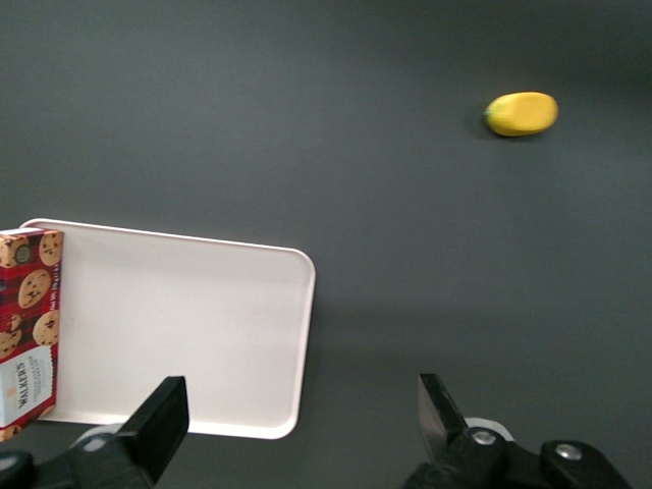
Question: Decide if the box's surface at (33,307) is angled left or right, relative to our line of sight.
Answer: Right.

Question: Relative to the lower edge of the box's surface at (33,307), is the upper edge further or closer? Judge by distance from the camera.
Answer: Closer.

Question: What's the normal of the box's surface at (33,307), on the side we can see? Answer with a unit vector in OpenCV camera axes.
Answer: x=0.99, y=0.15, z=-0.06

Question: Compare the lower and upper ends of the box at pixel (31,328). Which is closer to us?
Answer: Upper.

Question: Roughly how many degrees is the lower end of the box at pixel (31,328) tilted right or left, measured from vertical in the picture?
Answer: Right by 1 deg.

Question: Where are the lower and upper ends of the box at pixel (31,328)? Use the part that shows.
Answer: (32,433) and (28,230)

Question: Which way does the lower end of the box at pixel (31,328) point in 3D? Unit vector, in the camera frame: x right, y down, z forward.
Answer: x=-0.12, y=0.98, z=0.18

